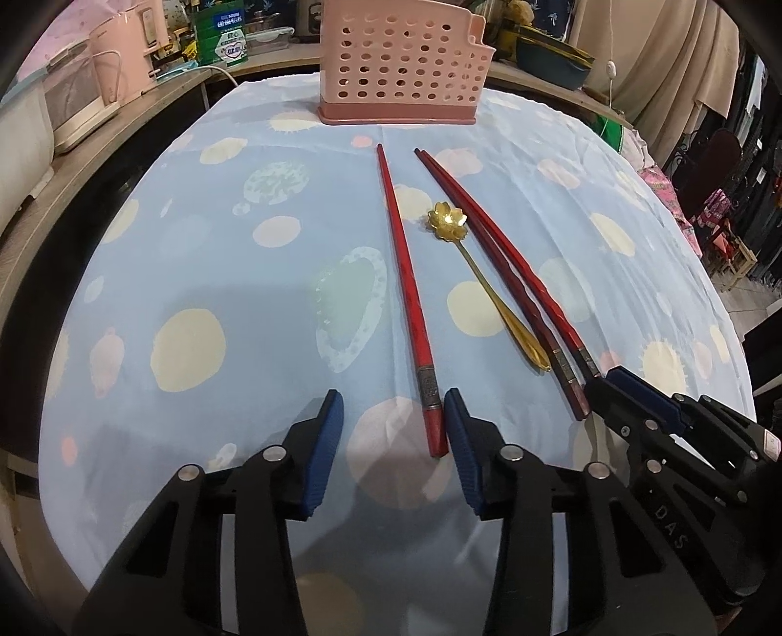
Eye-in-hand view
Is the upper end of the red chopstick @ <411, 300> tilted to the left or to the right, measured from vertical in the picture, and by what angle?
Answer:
To the left by 11 deg.
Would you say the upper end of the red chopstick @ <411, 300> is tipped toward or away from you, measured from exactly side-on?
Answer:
Away from me.
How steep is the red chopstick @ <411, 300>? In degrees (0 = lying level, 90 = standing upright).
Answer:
0 deg.
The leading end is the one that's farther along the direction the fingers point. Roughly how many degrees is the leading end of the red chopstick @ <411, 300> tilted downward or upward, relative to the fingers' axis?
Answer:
Upward by 45 deg.
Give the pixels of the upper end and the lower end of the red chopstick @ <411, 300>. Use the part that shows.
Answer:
<379, 144> and <439, 457>
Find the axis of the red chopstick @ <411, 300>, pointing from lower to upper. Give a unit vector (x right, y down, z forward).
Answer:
x=-0.13, y=-0.86, z=0.49
